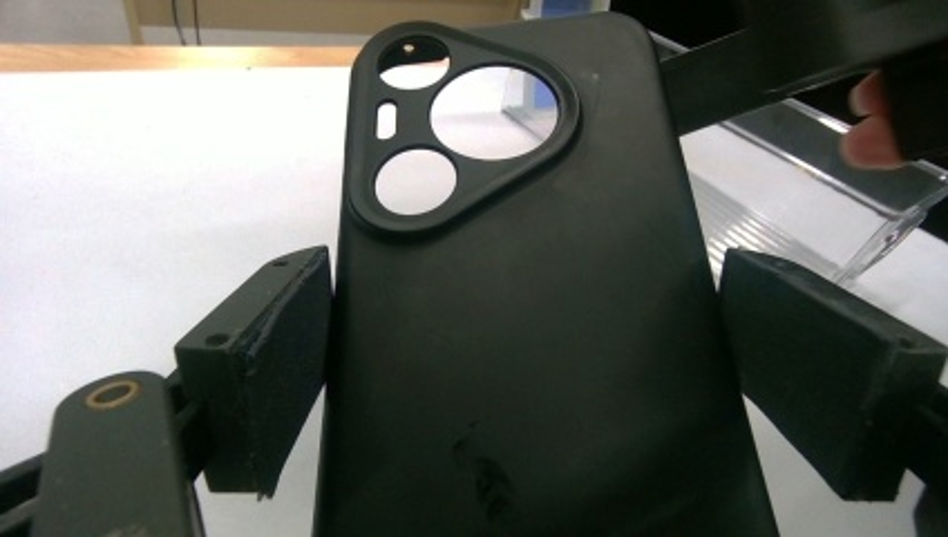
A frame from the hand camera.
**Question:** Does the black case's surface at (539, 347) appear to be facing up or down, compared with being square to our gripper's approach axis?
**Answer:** up

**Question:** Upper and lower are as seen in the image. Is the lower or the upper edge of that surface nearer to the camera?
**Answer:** lower

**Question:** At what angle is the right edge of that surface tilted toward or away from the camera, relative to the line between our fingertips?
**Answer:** toward by 3°

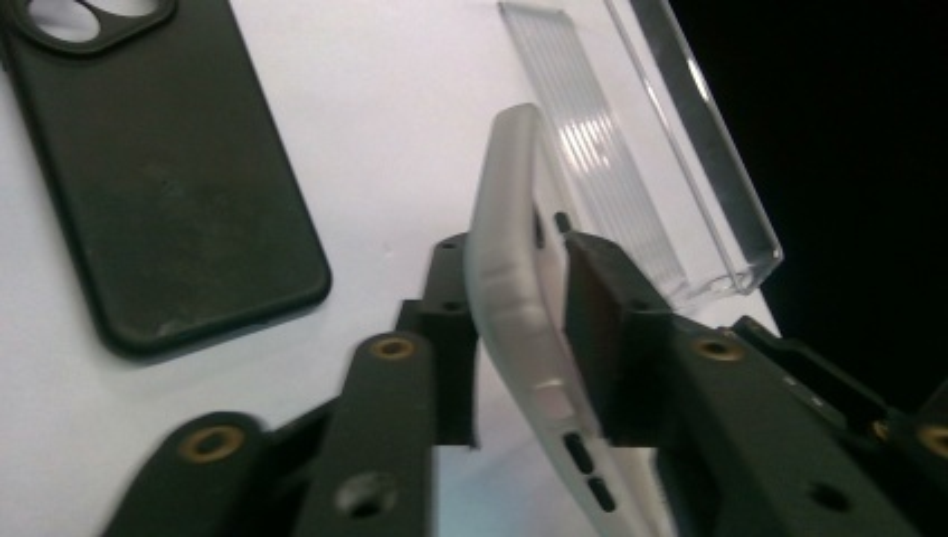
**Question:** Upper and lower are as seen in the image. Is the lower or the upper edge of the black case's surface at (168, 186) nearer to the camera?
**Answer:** lower

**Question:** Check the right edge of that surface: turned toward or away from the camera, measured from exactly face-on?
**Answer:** away

